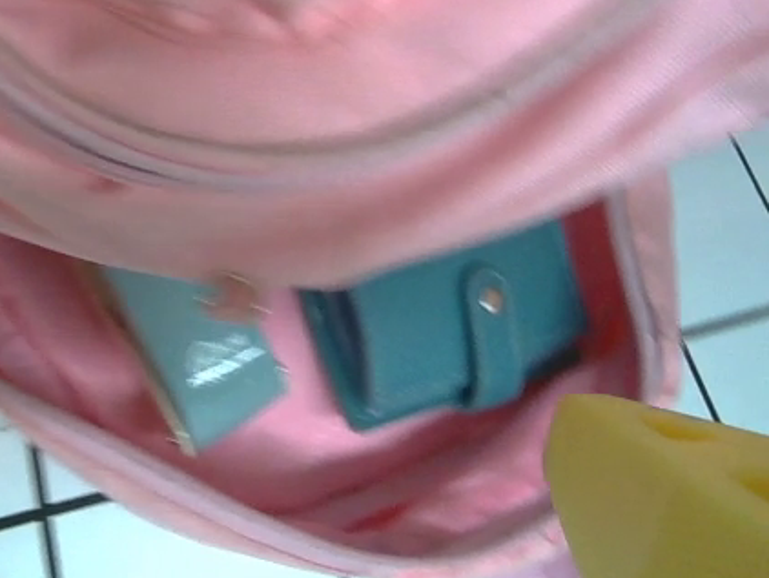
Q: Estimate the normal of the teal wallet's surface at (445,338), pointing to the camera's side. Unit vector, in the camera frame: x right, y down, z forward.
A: [0.54, -0.06, -0.84]
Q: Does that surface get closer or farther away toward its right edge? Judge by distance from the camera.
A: Farther away.
